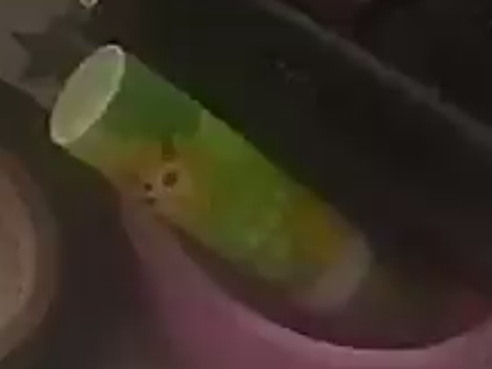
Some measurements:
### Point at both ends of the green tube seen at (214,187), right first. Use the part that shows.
(358,295) and (67,80)

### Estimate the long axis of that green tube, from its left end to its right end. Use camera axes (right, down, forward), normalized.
[0.72, 0.53, 0.44]

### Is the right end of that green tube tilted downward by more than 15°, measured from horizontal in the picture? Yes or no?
yes

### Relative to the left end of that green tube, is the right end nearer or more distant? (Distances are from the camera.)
more distant

